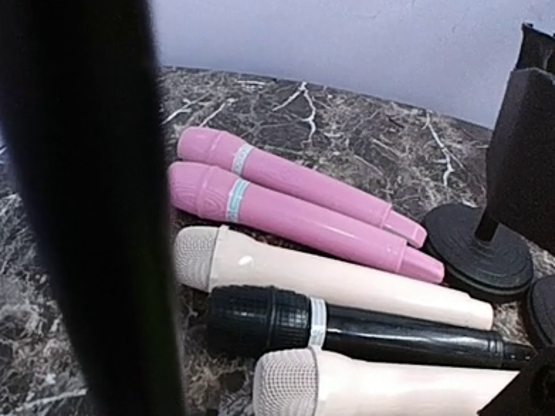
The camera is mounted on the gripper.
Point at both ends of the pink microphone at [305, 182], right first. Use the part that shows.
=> [425, 238] and [181, 134]
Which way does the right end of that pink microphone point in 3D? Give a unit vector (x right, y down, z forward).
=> x=0.89, y=0.38, z=-0.25
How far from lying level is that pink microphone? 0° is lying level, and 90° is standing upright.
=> 4 degrees
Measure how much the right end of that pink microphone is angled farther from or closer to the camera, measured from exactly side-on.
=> closer to the camera by 13 degrees
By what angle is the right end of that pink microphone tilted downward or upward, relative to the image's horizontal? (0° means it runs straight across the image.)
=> downward by 23 degrees
